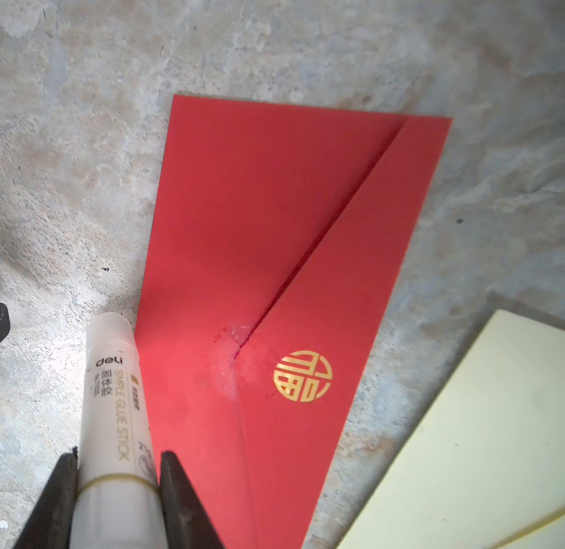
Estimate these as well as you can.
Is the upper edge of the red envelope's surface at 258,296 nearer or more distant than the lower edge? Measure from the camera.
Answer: Nearer.
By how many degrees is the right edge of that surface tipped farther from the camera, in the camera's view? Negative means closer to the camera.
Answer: 12
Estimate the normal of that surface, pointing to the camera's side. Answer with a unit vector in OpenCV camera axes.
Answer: (0.27, 0.15, -0.95)
